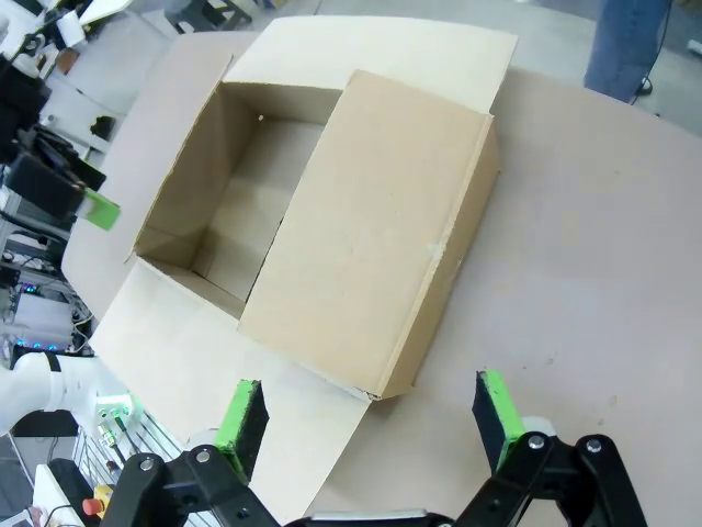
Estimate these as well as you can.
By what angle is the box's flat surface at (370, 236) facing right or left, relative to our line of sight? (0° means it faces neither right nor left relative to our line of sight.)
3 degrees left

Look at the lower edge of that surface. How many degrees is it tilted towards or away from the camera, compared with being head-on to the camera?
10 degrees towards

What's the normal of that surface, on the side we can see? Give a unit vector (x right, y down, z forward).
x=-0.10, y=-0.10, z=-0.99

